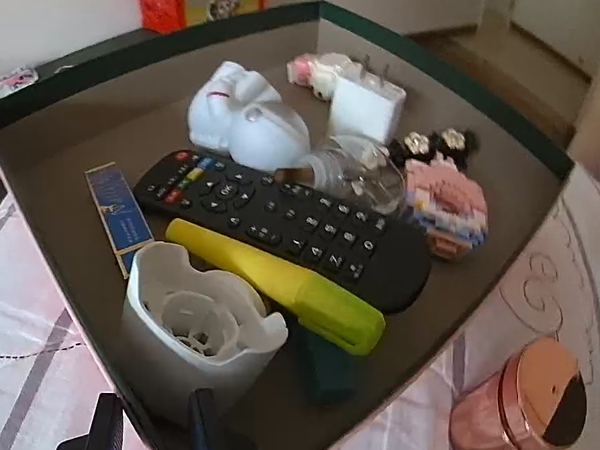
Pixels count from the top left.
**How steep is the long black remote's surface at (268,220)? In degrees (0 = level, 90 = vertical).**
13°

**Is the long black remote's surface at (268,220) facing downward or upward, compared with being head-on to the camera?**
up

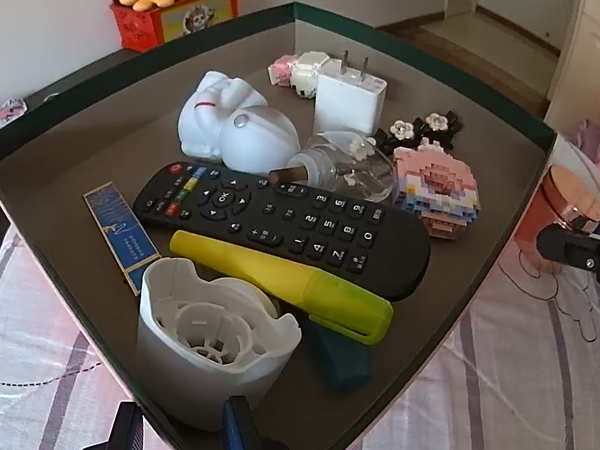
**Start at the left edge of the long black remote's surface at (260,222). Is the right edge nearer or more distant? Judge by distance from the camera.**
nearer

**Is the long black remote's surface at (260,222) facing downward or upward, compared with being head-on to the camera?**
up

